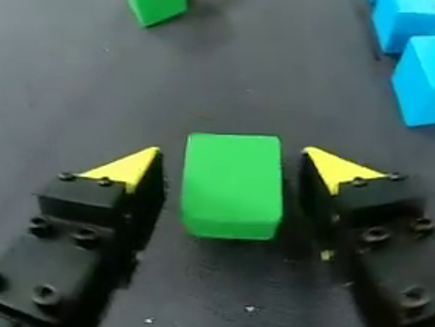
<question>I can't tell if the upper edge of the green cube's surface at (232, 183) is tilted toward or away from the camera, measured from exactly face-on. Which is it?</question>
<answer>away from the camera</answer>
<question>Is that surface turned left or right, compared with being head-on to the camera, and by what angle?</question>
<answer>2° left</answer>
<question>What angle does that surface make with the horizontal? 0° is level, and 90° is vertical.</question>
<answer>3°</answer>
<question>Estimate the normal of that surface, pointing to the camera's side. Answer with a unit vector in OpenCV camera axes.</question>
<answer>[-0.07, -0.44, -0.90]</answer>
